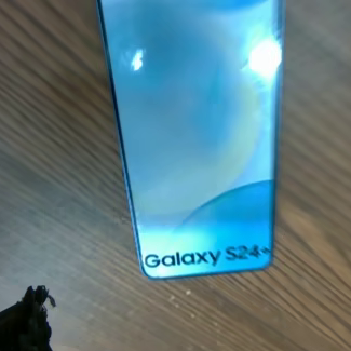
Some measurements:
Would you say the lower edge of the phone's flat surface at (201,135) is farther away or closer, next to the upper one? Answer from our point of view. Farther away
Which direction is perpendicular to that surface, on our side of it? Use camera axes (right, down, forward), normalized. [-0.02, 0.38, -0.93]
